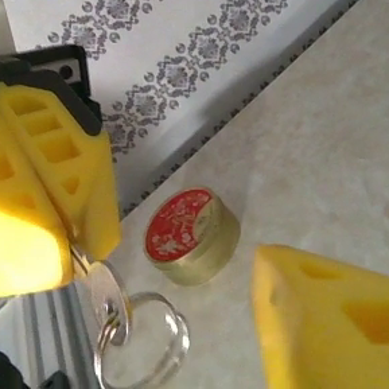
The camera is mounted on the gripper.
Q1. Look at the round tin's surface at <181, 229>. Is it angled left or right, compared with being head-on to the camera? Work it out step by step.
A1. Normal (right, down, forward): [-0.56, -0.61, -0.56]
Result: Left

